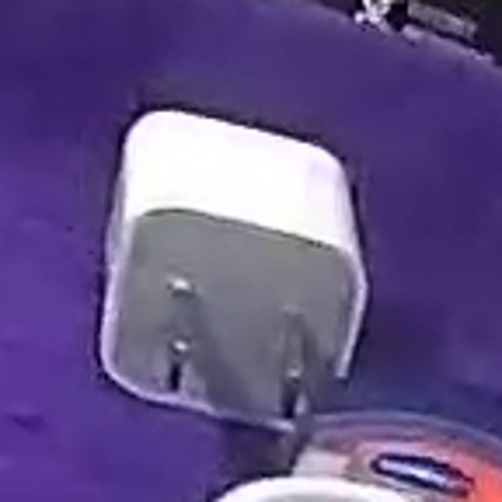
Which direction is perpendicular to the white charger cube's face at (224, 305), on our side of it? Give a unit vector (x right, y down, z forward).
[-0.01, 0.38, -0.93]
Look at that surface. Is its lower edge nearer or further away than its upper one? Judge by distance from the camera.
Further away.
